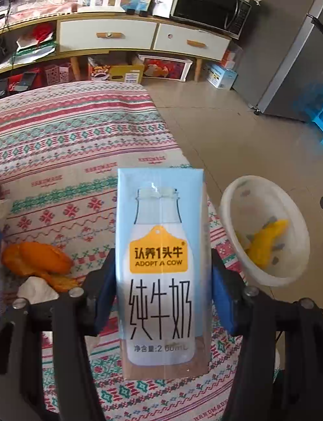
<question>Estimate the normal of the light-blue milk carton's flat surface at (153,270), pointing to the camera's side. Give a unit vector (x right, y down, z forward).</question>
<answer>x=0.10, y=-0.25, z=-0.96</answer>
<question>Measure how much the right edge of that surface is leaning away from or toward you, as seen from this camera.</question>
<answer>away by 3°</answer>
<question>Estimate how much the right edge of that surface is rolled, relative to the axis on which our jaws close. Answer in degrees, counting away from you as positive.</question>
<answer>5</answer>
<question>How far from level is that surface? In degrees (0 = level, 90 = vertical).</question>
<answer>16°</answer>
